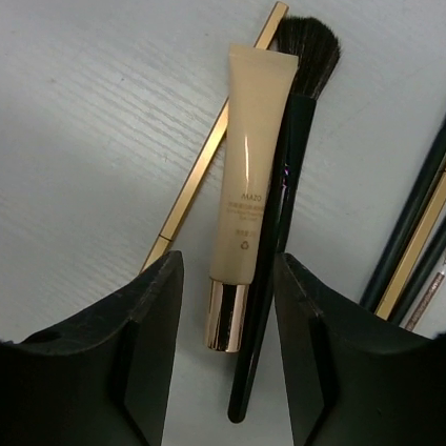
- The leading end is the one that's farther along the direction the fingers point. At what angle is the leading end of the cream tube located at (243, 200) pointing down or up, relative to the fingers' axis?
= up by 42 degrees
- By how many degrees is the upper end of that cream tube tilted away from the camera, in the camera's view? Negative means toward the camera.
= -1
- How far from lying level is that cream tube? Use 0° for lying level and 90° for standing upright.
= 2 degrees
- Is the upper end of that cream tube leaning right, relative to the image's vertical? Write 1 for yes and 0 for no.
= 1
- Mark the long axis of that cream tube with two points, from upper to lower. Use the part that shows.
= (265, 48) and (221, 350)
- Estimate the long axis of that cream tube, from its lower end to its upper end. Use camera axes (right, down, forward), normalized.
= x=0.14, y=-0.99, z=-0.07
